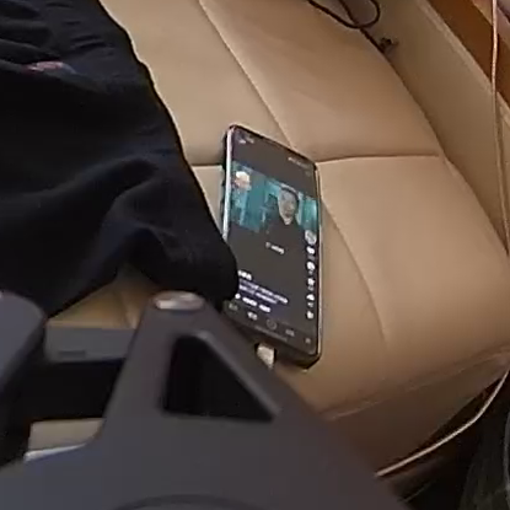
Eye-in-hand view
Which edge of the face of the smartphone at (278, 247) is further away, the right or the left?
The right edge
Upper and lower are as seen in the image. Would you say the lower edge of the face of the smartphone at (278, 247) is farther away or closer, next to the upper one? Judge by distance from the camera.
Closer
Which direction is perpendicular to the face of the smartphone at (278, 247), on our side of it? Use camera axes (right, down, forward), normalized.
(0.54, -0.60, -0.59)
